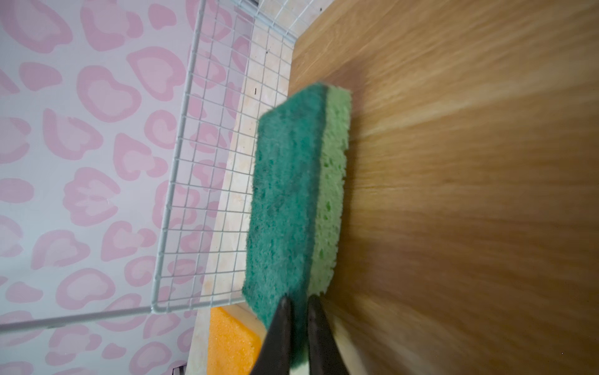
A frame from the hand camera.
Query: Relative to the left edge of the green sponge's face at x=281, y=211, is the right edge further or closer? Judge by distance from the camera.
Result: closer
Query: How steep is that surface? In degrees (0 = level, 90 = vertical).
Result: 3 deg
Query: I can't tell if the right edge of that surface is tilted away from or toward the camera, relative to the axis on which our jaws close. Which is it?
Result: toward
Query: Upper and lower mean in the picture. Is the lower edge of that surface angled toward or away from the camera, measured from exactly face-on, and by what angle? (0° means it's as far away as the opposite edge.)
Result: 3 deg toward
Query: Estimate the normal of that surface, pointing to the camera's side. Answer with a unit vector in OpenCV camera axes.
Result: x=-0.81, y=-0.08, z=-0.58
